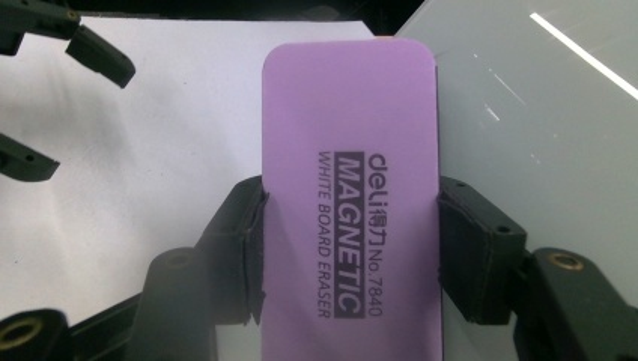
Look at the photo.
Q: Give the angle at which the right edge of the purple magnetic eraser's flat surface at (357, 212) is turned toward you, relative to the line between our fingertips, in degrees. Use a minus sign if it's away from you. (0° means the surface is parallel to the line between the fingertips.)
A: 6
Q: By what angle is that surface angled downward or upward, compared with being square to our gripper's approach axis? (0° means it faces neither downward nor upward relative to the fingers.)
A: Up by 20°
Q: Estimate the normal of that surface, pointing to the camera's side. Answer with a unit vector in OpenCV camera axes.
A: x=-0.09, y=-0.04, z=-1.00
